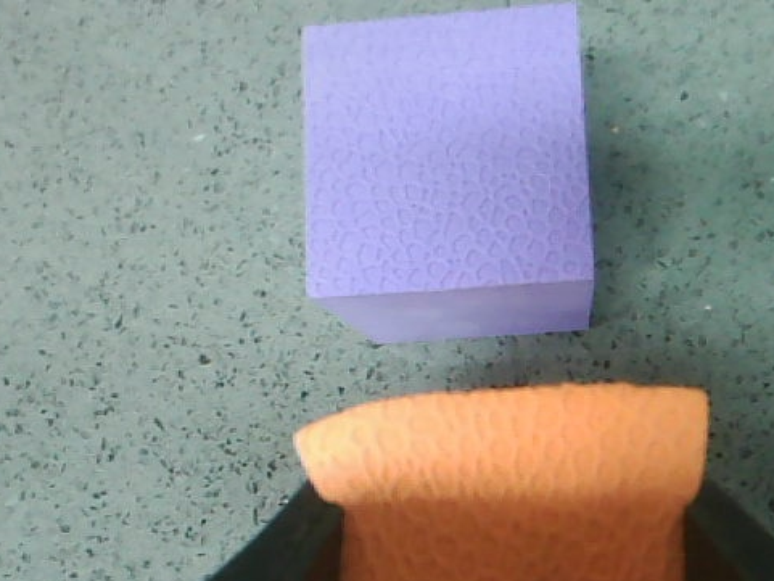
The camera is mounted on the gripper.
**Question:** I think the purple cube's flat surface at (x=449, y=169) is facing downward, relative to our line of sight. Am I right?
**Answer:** no

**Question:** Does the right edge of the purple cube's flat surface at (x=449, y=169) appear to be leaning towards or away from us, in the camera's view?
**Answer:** towards us

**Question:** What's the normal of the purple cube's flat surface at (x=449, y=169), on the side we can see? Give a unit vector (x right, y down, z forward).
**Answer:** [-0.24, -0.22, -0.95]

